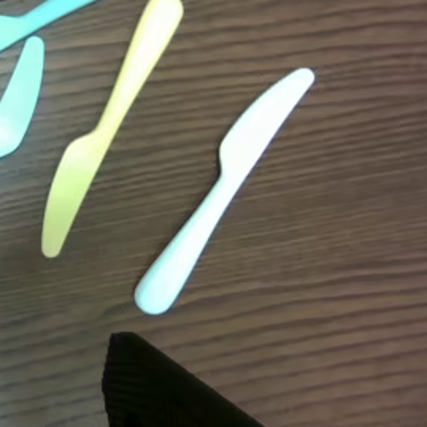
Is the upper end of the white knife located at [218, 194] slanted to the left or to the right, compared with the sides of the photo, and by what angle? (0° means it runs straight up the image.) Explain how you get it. Ends: upper [295, 64]; lower [147, 313]
Result: 31 degrees to the right.
